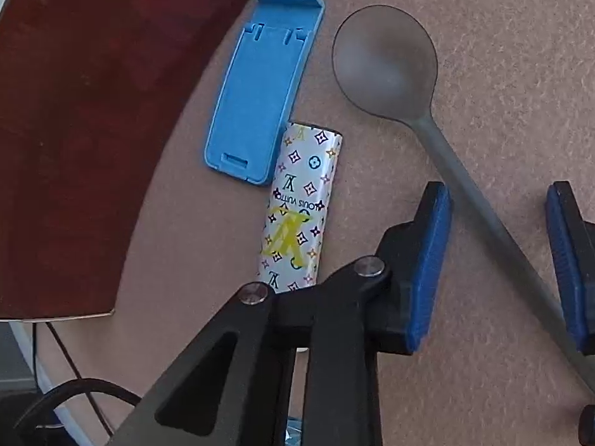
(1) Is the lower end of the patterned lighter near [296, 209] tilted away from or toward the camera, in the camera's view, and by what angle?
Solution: 5 deg away from the camera
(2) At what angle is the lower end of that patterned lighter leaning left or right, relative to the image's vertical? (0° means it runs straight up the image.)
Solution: 9 deg left
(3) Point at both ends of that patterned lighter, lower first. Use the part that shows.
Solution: [286, 294] and [312, 125]
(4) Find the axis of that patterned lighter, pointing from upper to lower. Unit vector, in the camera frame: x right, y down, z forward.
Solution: x=-0.18, y=0.98, z=0.12
